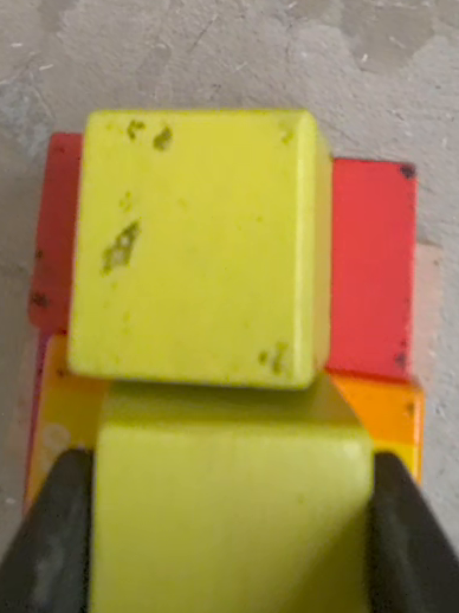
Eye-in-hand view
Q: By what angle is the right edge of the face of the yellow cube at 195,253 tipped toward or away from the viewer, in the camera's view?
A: 14° toward
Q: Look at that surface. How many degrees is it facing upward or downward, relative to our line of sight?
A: 1° down
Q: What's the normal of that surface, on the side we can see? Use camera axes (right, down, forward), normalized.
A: (-0.19, 0.07, -0.98)
